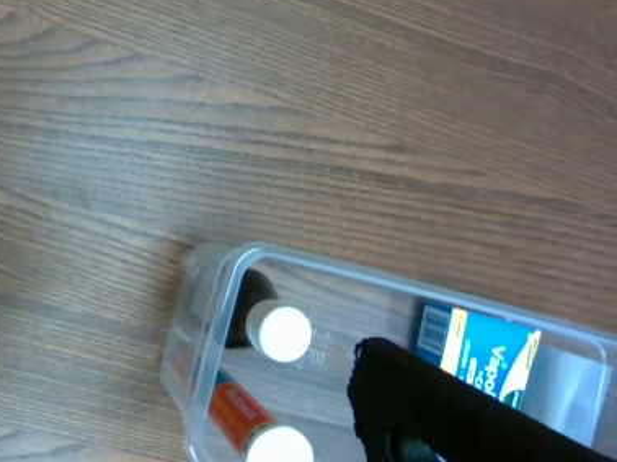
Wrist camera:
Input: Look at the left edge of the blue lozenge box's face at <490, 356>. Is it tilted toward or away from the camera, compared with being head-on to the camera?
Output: Toward the camera
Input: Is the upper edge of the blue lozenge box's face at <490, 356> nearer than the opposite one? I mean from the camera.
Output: Yes
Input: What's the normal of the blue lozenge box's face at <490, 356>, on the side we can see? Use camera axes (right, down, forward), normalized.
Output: (0.54, 0.07, -0.84)
